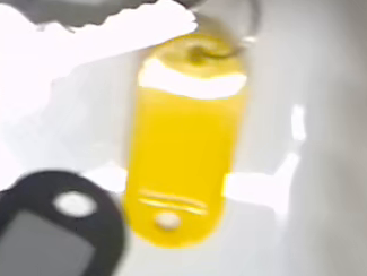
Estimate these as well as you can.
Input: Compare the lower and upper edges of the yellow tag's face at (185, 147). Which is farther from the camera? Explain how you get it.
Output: Normal (right, down, forward): x=0.06, y=0.42, z=-0.91
Result: The lower edge.
